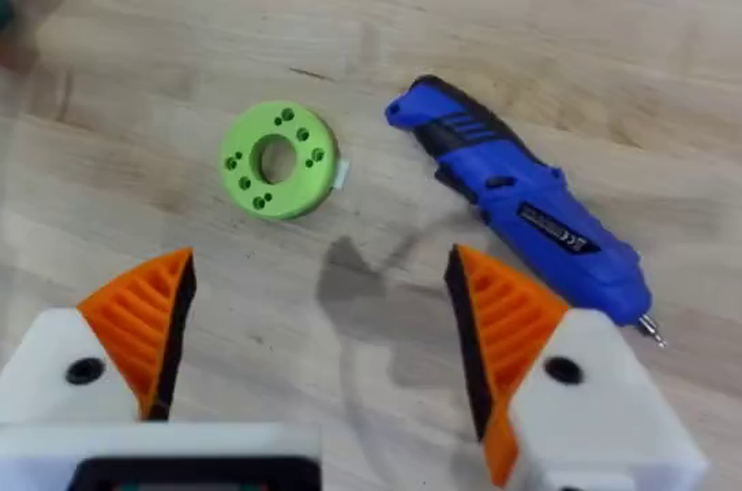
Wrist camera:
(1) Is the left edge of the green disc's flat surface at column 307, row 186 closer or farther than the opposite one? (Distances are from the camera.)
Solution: Farther
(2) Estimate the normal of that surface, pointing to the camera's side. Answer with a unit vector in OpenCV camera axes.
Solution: (-0.15, 0.01, -0.99)
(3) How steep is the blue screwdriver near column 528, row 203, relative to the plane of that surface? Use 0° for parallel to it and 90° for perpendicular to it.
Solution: 0°
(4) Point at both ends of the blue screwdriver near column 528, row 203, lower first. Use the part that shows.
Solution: column 667, row 343 and column 409, row 84
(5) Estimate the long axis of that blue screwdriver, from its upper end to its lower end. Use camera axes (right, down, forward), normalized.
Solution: (0.66, 0.74, -0.09)
